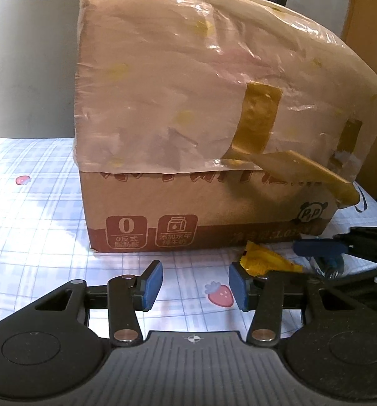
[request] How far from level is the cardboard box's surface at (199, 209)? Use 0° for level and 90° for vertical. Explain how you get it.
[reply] Normal (right, down, forward): x=0.22, y=0.64, z=-0.73
Up: x=0.16, y=-0.76, z=-0.63
Result: 90 degrees
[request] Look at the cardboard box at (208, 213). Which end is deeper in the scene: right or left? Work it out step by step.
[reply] Ends: left (79, 217); right (336, 208)
Axis, right to left (right, down, forward): x=-0.96, y=0.02, z=-0.27
Result: right
